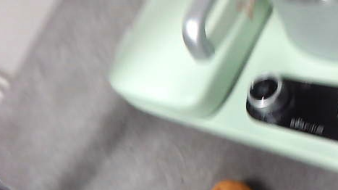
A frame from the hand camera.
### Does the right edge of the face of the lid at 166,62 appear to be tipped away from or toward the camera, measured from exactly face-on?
Toward the camera

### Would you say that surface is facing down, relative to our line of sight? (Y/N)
N

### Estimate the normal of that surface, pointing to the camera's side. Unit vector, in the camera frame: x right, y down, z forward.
(-0.59, -0.46, -0.66)

